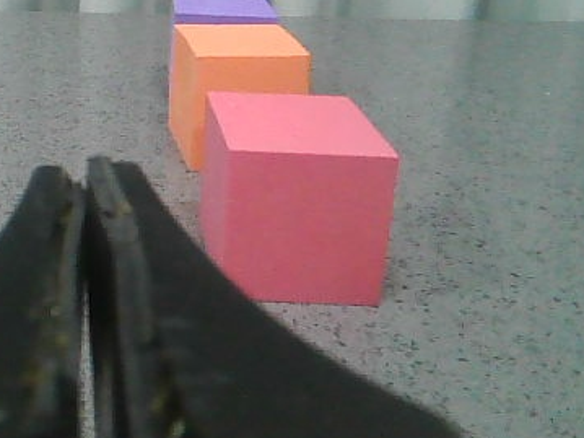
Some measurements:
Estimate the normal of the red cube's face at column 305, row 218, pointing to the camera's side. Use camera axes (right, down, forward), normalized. x=0.18, y=0.48, z=-0.86
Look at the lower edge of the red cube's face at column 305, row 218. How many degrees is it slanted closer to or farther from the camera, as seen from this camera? Farther from the camera by 30°.
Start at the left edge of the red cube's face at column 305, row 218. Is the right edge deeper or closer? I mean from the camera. Deeper.
